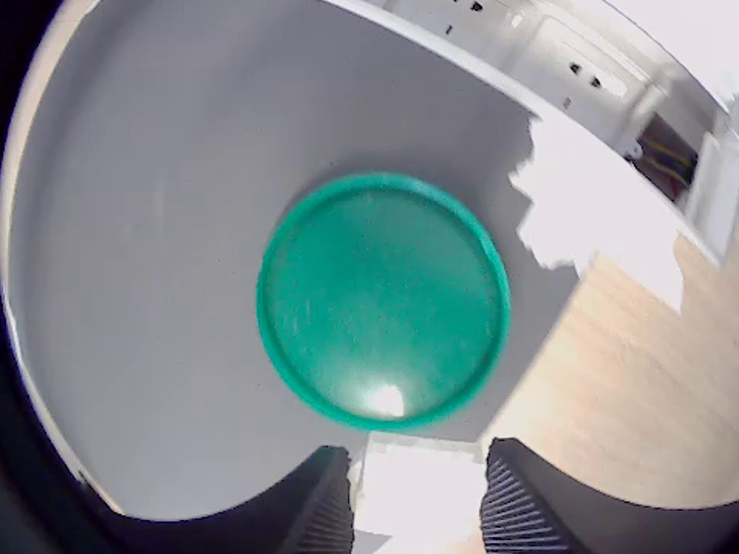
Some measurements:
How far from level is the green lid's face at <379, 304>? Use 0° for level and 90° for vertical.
1°

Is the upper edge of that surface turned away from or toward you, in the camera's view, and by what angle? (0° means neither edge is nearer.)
toward by 6°

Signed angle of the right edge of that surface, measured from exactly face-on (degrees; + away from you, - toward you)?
-3

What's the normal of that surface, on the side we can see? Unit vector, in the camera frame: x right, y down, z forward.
[-0.08, 0.04, -1.00]

